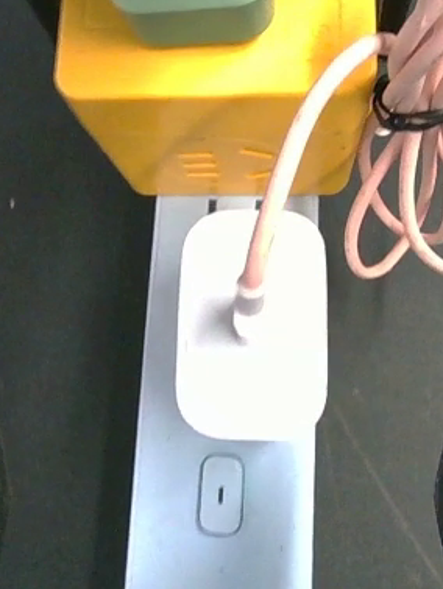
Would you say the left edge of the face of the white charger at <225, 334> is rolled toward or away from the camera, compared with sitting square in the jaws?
away

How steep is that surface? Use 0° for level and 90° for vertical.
6 degrees

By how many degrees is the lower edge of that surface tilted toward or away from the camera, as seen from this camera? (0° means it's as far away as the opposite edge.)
8 degrees toward

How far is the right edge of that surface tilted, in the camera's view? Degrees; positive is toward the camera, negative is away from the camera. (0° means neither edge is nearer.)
10

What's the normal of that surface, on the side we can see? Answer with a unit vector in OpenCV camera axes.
(-0.19, -0.19, -0.96)

